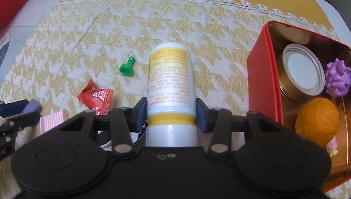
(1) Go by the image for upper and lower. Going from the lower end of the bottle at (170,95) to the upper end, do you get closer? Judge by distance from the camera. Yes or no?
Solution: no
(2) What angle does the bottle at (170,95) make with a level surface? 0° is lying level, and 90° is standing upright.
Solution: 1°
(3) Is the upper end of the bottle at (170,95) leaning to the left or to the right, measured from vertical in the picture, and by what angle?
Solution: left by 1°
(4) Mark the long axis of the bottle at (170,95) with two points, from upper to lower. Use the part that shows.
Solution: (169,42) and (172,147)
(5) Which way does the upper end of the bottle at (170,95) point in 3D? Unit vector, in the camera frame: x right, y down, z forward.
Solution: [-0.03, -0.93, 0.38]
